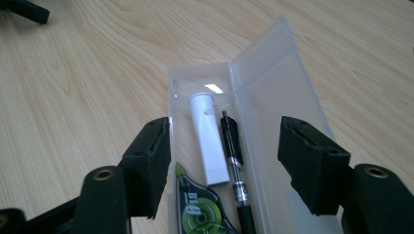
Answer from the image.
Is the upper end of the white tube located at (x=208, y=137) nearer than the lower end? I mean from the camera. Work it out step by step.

Ends: upper (x=199, y=93); lower (x=218, y=183)
Axis, lower to upper (right, down, forward): x=-0.20, y=-0.87, z=0.44
Result: No

